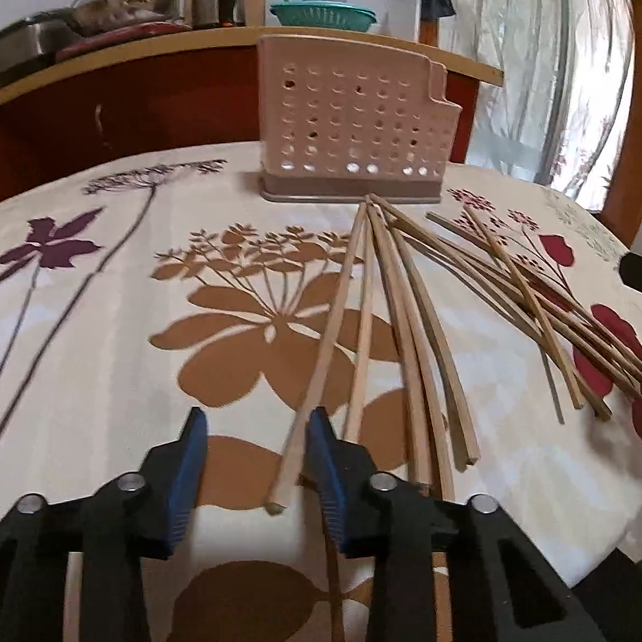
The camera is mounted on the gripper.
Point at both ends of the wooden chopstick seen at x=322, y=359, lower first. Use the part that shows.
x=272, y=513 and x=362, y=202
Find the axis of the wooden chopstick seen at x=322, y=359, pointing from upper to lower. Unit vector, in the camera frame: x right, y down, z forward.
(-0.21, 0.66, -0.73)
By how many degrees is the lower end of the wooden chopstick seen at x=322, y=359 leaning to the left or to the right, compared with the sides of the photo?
16 degrees to the left
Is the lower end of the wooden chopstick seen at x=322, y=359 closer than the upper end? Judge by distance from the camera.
Yes
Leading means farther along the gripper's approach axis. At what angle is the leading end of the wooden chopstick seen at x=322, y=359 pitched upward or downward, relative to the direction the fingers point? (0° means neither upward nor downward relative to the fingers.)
31 degrees upward
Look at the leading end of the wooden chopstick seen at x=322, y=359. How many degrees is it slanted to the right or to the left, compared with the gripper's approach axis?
23 degrees to the right
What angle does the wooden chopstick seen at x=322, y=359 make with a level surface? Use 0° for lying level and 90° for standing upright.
1 degree
